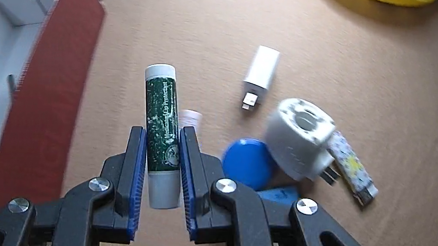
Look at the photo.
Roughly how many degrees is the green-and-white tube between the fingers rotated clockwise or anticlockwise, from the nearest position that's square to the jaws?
Anticlockwise by 1 deg.

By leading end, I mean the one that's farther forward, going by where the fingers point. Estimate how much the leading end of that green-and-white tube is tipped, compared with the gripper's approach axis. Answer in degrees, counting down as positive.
-58

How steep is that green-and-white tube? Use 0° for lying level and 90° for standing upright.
15 deg.

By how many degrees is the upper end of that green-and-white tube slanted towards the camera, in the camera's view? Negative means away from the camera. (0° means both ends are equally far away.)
-2

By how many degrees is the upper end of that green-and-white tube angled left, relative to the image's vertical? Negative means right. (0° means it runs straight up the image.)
1

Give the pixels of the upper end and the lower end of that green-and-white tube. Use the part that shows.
(x=161, y=64) and (x=164, y=208)

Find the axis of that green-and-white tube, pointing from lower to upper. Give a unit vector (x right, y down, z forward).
x=-0.06, y=-0.99, z=0.08

